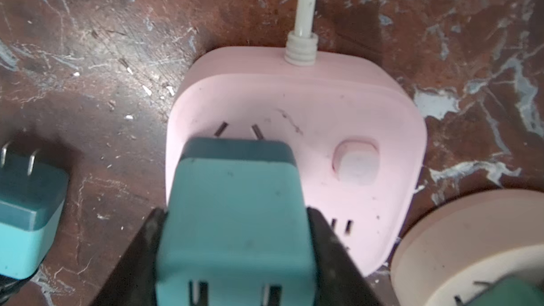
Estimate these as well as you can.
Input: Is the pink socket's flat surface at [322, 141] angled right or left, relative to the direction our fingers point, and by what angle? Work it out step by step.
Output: Normal (right, down, forward): x=0.07, y=0.61, z=-0.79
Fingers: x=-0.12, y=-0.70, z=0.71
Result: Left by 3°
